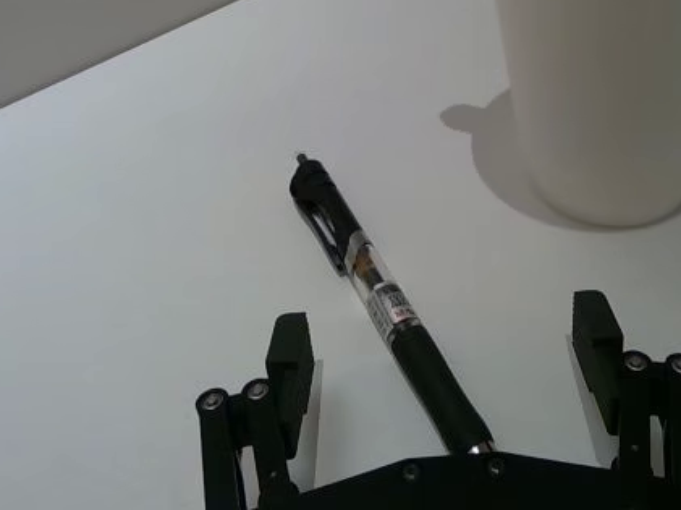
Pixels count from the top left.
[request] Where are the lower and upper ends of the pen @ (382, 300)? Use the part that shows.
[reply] (482, 457) and (293, 158)
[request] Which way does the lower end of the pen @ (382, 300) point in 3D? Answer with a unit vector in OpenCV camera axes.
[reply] (0.41, 0.65, -0.64)
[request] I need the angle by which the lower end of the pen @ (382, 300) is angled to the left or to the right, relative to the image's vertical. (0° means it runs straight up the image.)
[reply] to the right by 32 deg
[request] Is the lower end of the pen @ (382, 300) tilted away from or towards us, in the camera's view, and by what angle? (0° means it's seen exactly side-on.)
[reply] towards us by 37 deg
